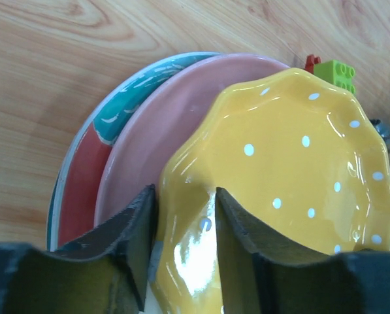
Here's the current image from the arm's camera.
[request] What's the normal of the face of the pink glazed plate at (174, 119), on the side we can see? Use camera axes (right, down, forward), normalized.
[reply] (0.53, 0.06, -0.85)
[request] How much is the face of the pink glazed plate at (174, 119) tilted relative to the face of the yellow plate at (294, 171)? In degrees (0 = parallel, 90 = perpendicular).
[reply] 5°
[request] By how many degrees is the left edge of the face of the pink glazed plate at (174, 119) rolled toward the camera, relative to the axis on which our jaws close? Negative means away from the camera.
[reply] 30
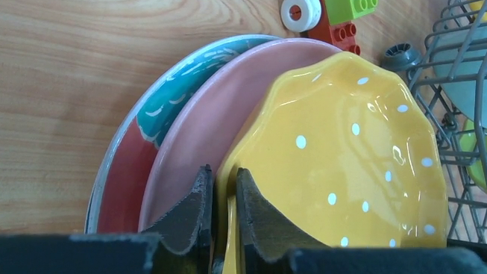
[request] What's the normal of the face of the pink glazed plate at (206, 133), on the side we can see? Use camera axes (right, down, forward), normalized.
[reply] (0.67, 0.04, -0.74)
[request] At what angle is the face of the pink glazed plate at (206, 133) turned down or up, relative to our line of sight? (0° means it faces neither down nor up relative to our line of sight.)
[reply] 2° down
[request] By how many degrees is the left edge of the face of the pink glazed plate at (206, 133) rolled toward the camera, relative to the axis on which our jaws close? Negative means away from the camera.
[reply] 39
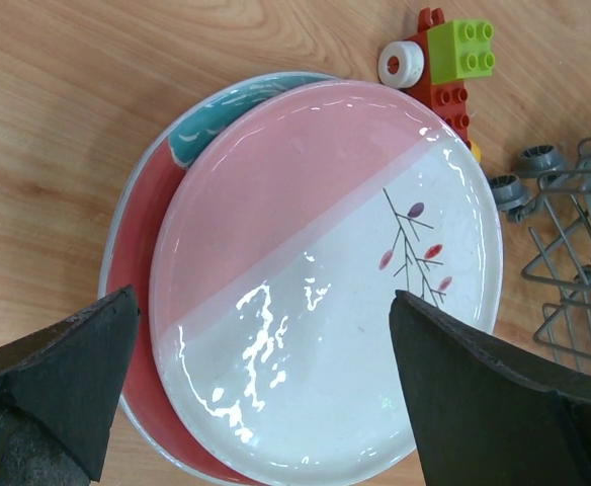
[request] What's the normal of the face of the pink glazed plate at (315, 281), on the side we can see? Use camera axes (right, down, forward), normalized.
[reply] (0.47, 0.08, -0.88)
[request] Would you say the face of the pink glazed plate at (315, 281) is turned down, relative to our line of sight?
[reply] Yes
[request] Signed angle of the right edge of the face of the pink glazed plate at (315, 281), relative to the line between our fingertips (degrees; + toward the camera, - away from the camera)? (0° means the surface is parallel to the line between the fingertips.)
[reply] -24
